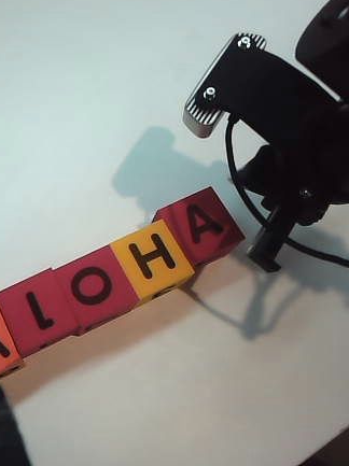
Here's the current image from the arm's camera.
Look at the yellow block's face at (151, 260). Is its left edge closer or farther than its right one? Closer
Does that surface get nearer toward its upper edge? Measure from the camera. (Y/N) N
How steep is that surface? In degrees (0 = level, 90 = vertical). 0°
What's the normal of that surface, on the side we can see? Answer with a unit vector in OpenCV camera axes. (0.21, -0.33, -0.92)
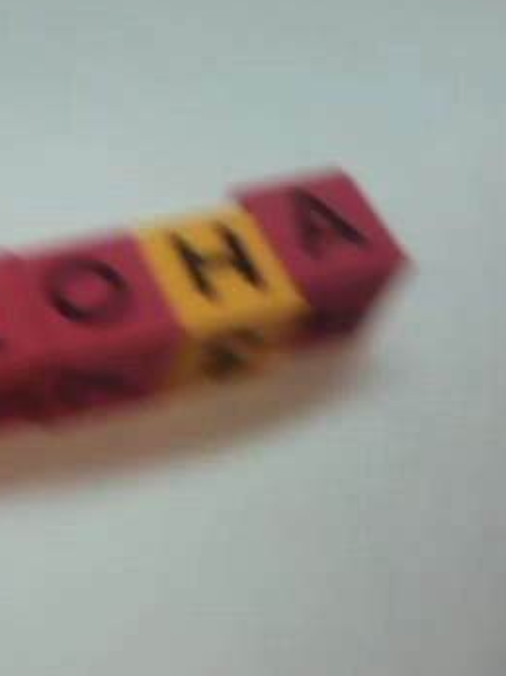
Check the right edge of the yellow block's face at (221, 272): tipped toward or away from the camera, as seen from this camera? Away
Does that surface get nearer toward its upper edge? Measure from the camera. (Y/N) N
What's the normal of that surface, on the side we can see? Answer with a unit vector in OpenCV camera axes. (0.30, -0.55, -0.78)
